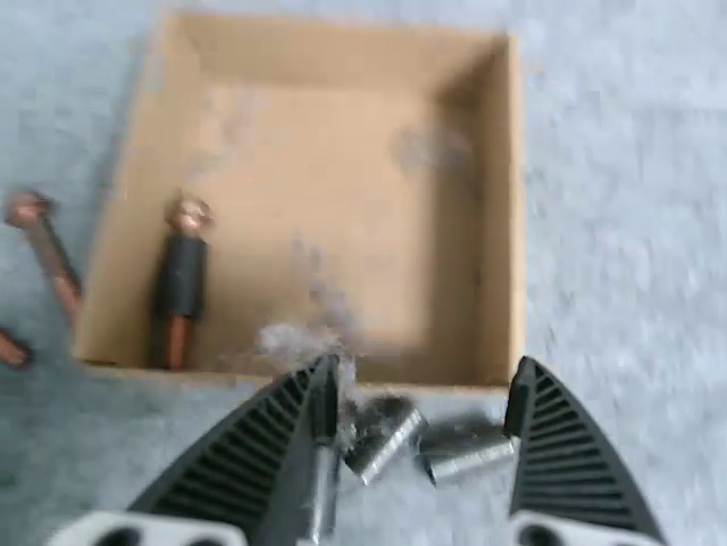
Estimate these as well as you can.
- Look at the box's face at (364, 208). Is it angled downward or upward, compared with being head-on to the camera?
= up
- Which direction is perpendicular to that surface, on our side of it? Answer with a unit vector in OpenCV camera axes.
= x=0.02, y=-0.33, z=-0.94
